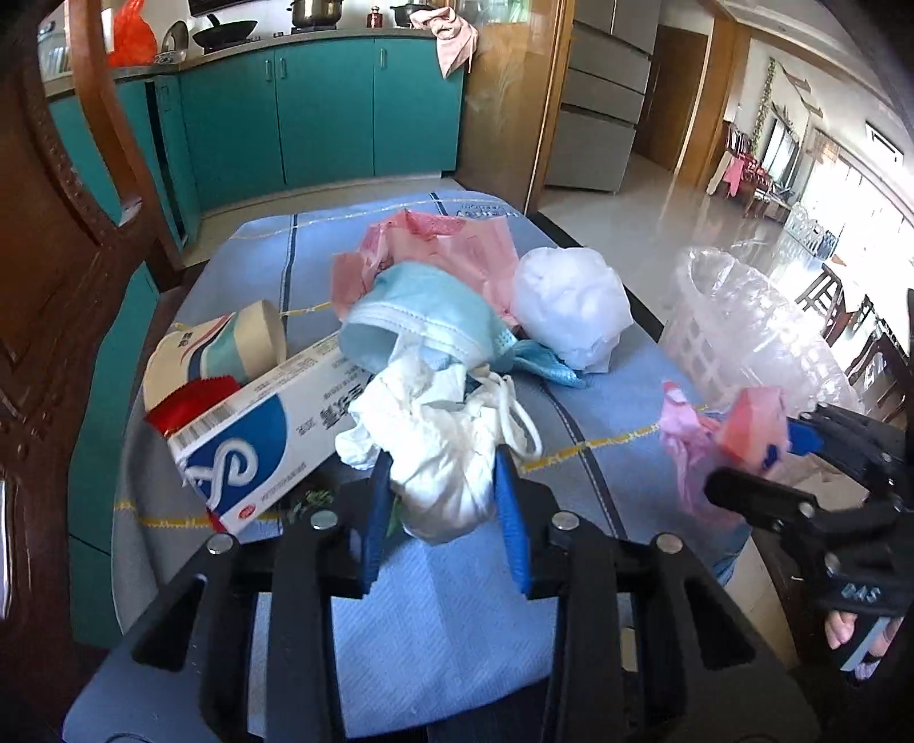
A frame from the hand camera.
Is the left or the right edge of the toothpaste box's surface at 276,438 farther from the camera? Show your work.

Normal (right, down, forward): (0.68, -0.15, -0.72)
Result: right

